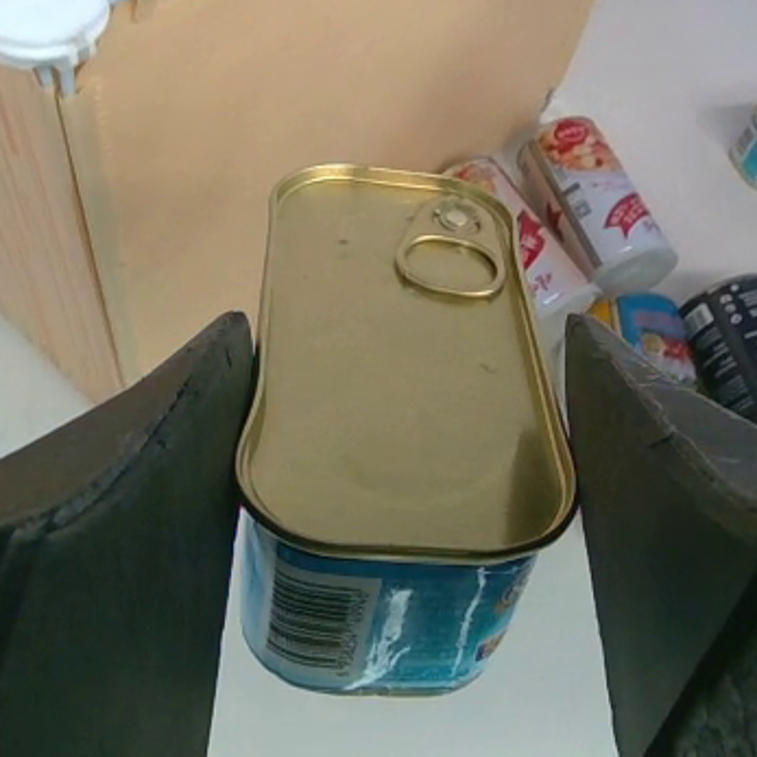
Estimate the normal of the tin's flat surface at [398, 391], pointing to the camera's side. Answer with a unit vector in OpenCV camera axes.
[0.11, -0.67, -0.74]
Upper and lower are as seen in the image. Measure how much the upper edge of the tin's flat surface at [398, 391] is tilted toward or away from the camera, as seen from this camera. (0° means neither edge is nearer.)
41 degrees away from the camera
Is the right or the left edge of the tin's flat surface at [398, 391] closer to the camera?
the left edge
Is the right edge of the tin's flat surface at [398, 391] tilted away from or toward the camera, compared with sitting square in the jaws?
away from the camera
